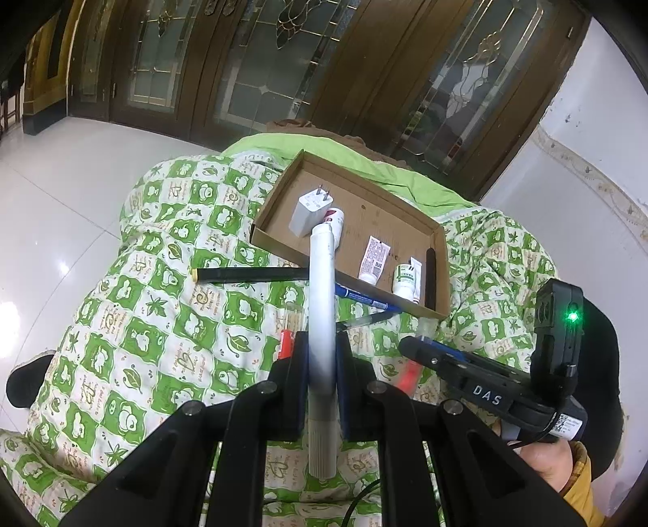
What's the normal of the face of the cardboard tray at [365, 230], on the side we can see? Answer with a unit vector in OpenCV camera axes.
x=0.37, y=-0.51, z=-0.78
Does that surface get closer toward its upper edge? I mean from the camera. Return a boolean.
False
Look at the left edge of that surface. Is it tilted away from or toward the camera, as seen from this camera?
Toward the camera.
